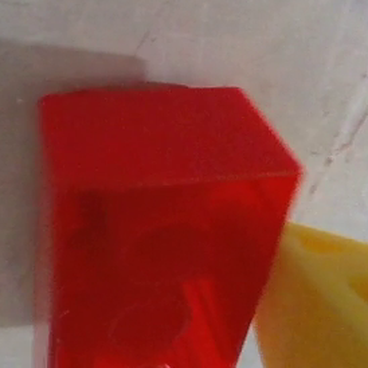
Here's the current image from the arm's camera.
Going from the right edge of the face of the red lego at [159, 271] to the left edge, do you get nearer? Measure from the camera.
yep
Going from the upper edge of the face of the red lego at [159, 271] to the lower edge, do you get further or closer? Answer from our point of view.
further
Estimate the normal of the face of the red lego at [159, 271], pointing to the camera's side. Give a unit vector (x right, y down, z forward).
[0.27, 0.69, -0.68]
